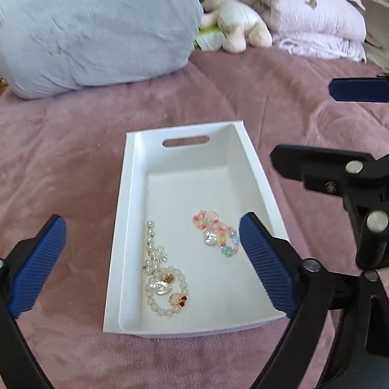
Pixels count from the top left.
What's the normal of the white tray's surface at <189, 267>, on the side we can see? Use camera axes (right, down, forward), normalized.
[0.02, -0.61, -0.79]
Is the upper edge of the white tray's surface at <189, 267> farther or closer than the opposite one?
farther
